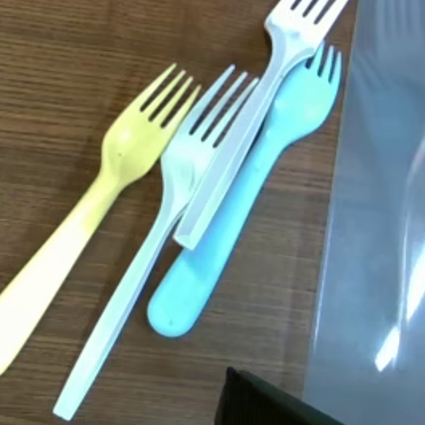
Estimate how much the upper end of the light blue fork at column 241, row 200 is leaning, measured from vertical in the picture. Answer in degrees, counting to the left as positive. -32
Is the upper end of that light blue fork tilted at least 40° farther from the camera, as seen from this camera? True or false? false
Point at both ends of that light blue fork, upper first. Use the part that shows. column 335, row 48 and column 158, row 332
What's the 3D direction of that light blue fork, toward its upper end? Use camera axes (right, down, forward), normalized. (0.48, -0.83, 0.28)
